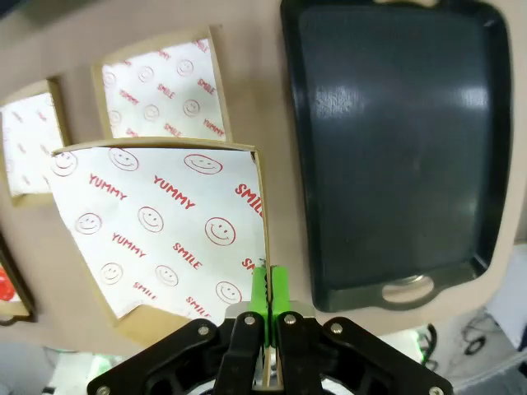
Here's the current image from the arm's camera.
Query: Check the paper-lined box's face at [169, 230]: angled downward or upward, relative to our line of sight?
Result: Downward
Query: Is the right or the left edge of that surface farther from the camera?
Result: The left edge
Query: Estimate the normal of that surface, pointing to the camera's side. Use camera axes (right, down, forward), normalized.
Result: x=-0.14, y=0.40, z=-0.90
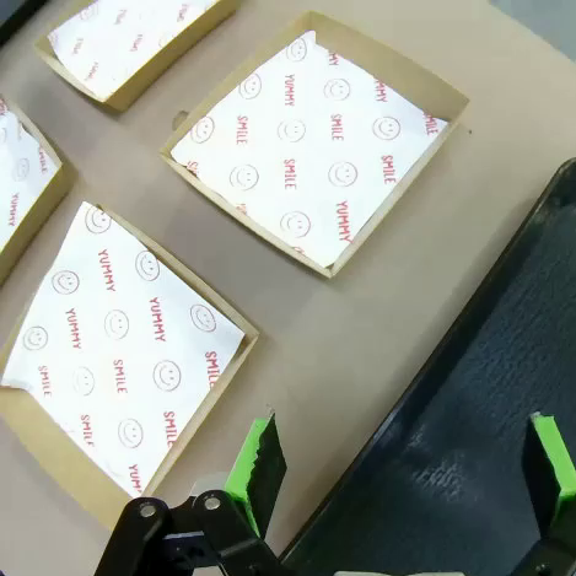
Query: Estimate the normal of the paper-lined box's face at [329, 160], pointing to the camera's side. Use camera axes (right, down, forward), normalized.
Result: x=-0.09, y=-0.20, z=-0.98
